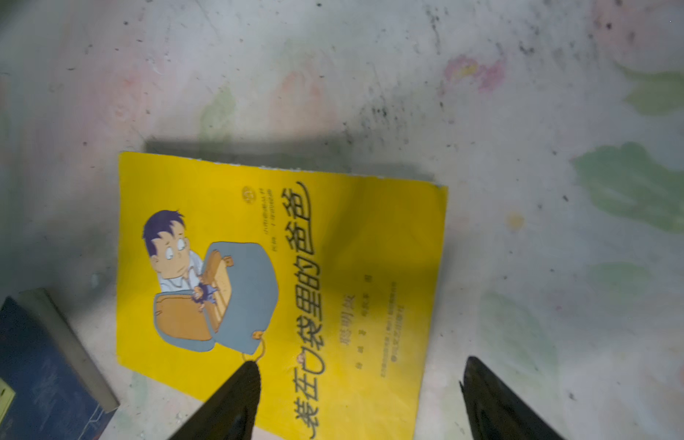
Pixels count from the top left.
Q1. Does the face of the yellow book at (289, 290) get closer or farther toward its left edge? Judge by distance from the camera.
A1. Farther.

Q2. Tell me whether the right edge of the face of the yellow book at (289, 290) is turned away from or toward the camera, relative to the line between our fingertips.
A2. Toward.

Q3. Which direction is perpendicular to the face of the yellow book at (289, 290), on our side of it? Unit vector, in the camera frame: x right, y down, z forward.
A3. [-0.35, 0.06, -0.93]

